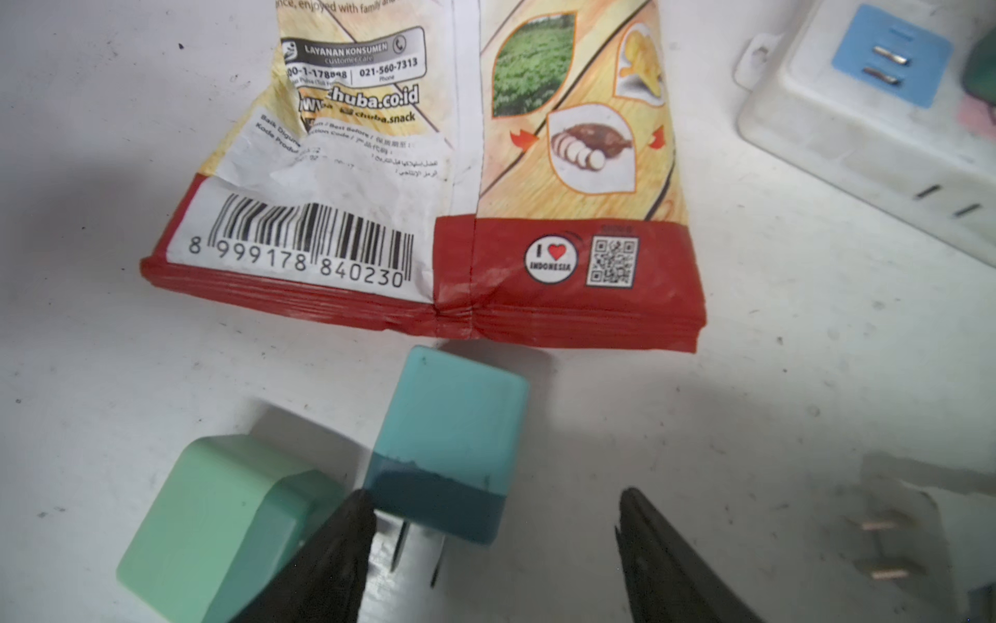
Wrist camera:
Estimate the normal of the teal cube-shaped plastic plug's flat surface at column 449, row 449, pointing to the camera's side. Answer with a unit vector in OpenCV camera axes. [-0.03, -0.26, -0.97]
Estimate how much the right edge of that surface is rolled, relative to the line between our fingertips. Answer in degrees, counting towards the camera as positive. 2
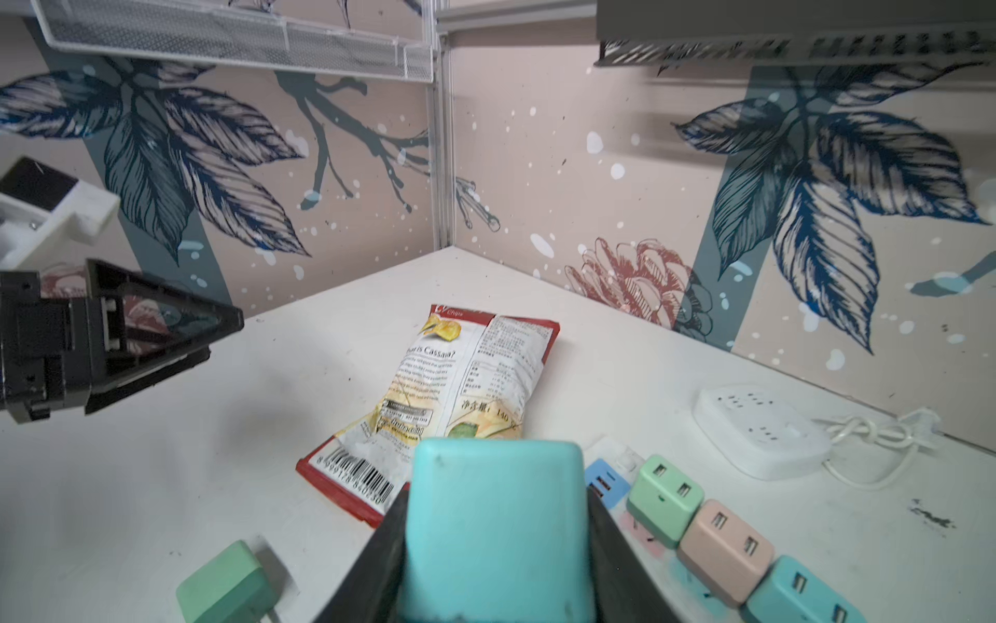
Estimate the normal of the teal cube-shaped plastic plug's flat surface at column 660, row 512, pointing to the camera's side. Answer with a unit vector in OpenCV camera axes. [-0.78, 0.26, -0.57]
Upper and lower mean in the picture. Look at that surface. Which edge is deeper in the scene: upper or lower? Lower.
